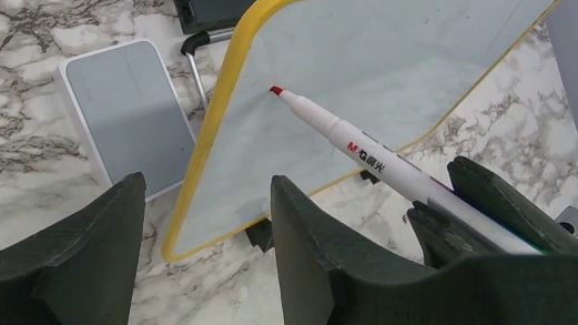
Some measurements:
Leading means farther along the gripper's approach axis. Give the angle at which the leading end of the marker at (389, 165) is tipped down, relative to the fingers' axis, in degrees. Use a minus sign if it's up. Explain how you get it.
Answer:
Ends: left (271, 88); right (534, 260)
Axis, right to left (right, down, forward): x=-0.64, y=-0.52, z=0.57
Fingers: x=-0.09, y=-0.81, z=0.58
Result: 16
